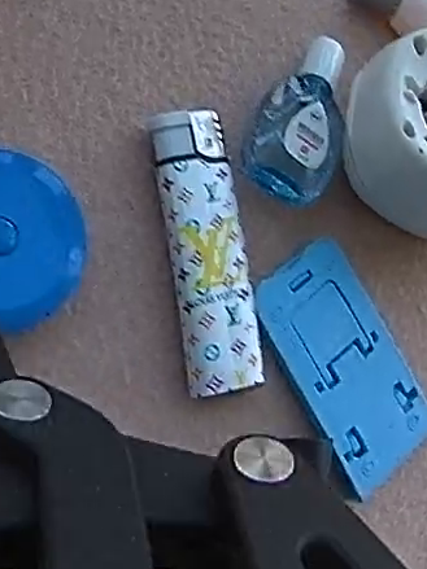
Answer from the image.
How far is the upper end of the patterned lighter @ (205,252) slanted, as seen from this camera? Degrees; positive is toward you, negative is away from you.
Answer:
-7
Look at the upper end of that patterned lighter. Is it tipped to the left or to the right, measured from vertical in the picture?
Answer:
left
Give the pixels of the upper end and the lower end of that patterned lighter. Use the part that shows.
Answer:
(178,109) and (225,395)
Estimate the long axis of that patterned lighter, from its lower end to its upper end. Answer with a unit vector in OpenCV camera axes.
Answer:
(-0.19, -0.98, 0.08)
